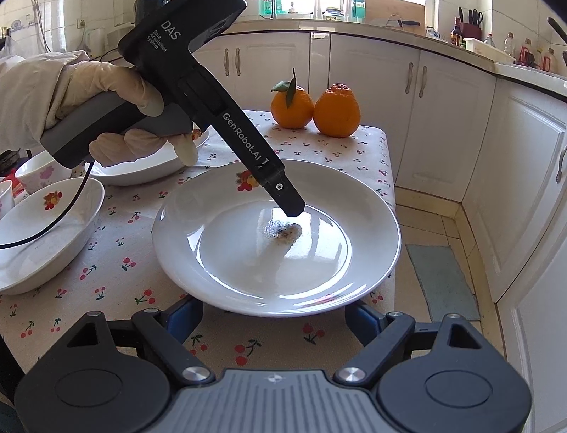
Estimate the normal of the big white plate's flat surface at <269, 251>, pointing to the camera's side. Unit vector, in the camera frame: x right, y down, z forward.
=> (0.04, -0.76, -0.65)
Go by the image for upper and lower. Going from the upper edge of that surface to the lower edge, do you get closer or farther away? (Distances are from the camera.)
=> closer
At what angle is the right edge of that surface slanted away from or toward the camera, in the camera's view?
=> 0 deg
